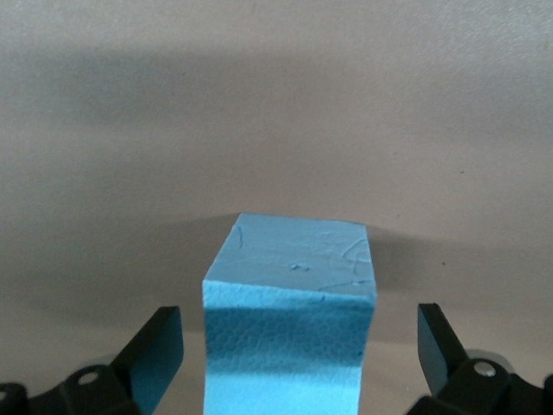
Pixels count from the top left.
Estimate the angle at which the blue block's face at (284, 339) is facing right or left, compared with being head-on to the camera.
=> left by 8°
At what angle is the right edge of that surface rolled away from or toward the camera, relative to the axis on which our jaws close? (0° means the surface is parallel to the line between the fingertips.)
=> toward by 2°
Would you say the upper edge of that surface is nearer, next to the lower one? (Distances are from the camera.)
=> yes
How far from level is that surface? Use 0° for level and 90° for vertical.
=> 2°
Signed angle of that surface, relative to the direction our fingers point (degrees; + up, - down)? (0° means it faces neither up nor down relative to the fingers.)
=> -8
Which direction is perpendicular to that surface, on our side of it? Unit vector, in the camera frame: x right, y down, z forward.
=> x=-0.13, y=0.35, z=-0.93
